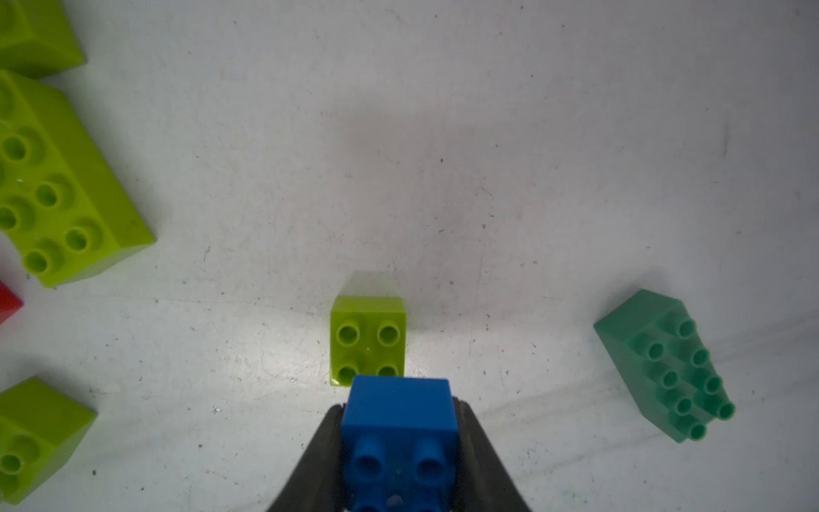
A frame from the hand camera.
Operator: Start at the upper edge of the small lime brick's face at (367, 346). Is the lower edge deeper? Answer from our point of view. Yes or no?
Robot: yes
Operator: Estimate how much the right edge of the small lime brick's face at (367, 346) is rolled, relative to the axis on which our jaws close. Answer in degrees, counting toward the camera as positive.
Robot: -4
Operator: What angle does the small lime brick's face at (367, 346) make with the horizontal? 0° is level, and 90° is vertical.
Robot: 5°
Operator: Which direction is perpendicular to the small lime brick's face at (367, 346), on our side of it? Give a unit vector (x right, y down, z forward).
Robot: x=0.11, y=0.07, z=-0.99
